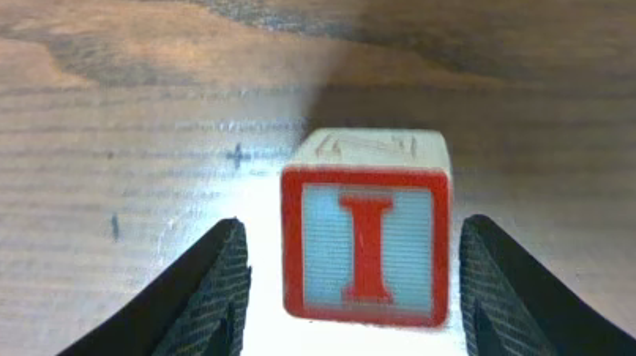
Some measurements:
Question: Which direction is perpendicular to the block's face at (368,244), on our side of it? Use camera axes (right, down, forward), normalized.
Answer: x=-0.20, y=0.26, z=-0.94

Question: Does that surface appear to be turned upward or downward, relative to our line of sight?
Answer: downward

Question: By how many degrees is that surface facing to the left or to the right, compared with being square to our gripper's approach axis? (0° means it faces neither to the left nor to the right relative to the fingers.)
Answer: 8° to the left

